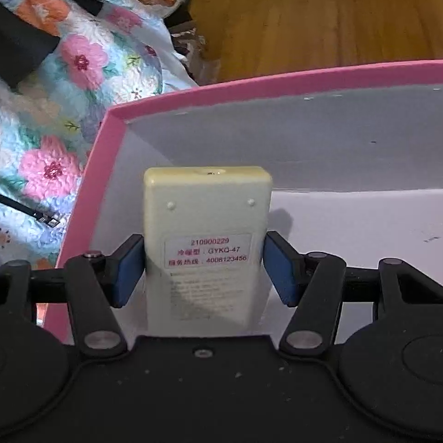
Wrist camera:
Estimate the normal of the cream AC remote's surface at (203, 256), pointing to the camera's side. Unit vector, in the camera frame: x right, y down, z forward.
(0.19, 0.35, -0.92)
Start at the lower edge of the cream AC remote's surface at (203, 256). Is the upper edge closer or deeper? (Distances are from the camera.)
Closer.
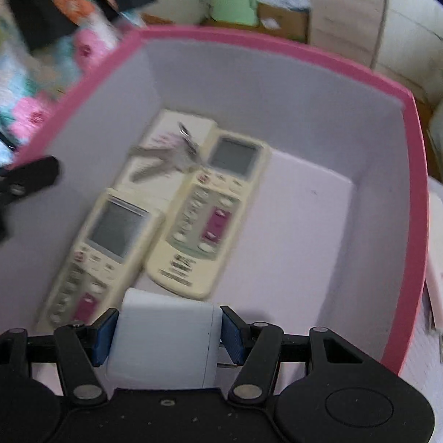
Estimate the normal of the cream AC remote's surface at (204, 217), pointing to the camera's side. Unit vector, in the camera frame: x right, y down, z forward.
(0.03, -0.41, -0.91)
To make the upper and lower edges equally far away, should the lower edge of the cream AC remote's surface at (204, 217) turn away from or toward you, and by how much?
Turn it away from me by 25°.
